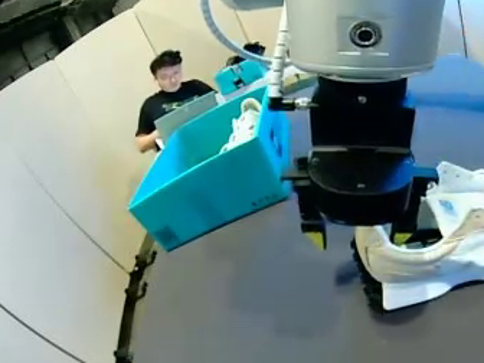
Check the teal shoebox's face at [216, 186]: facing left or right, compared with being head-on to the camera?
left
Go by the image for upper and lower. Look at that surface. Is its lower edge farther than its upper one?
yes
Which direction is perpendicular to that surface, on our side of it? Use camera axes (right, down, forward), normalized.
(-0.08, 0.55, -0.83)
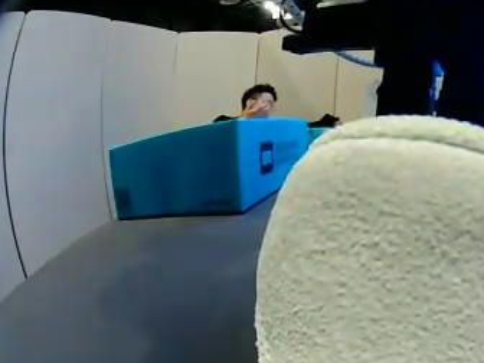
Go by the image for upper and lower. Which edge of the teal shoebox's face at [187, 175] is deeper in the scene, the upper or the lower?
lower
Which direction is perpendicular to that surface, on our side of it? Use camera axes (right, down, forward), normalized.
(-0.44, 0.22, -0.87)
